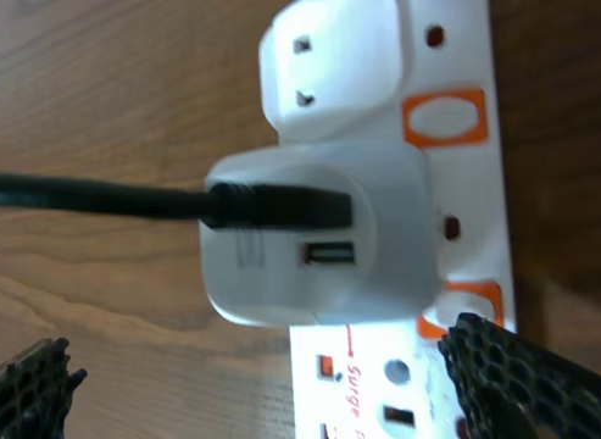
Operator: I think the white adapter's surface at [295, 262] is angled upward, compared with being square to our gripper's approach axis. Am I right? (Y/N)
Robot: Y
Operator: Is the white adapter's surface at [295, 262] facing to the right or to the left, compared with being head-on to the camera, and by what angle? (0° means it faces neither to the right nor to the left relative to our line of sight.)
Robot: left by 28 deg
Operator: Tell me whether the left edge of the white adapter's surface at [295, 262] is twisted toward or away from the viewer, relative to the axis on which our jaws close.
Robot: away
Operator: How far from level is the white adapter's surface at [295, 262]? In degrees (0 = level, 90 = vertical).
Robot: 2 deg
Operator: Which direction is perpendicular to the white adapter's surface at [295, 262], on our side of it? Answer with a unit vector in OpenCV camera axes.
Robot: (-0.45, 0.03, -0.89)
